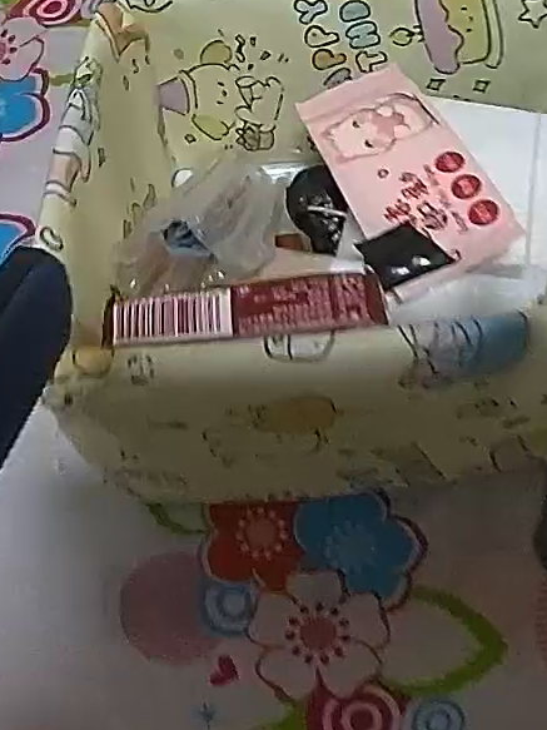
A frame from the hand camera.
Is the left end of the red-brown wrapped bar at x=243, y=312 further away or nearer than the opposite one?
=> further away
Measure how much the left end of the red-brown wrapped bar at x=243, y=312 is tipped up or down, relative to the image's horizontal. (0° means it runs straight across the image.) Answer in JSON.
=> {"direction": "down", "degrees": 6}
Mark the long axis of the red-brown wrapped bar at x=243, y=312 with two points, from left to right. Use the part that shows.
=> x=101, y=325 and x=386, y=294
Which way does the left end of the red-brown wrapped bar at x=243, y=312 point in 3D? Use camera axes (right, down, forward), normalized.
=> (-0.98, 0.12, 0.12)
